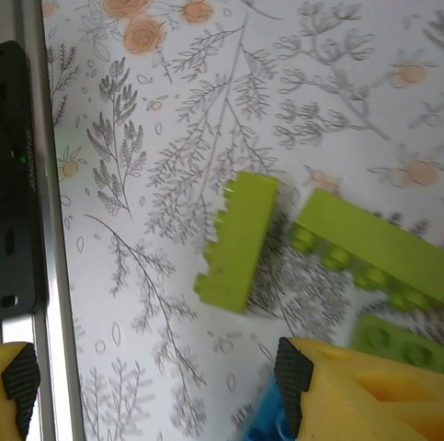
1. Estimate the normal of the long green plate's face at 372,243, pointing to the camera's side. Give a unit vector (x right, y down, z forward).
x=-0.06, y=-0.28, z=-0.96
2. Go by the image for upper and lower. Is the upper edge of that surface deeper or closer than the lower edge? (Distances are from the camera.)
deeper
